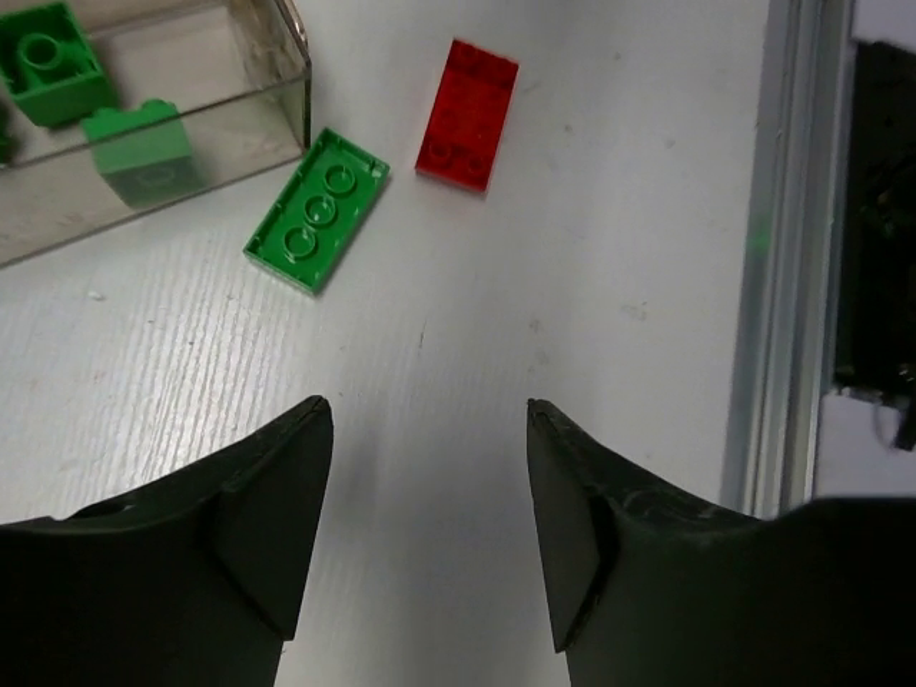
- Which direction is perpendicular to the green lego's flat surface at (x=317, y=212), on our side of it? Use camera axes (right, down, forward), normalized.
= x=0.25, y=-0.14, z=-0.96
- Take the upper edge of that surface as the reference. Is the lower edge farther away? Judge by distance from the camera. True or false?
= false
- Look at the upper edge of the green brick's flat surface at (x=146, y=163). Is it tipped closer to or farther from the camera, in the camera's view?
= closer
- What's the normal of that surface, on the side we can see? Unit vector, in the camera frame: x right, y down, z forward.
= x=0.44, y=0.90, z=0.01
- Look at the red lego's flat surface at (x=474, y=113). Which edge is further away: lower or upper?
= upper
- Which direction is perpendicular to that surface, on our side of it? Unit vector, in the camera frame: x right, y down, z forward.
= x=0.18, y=-0.09, z=-0.98
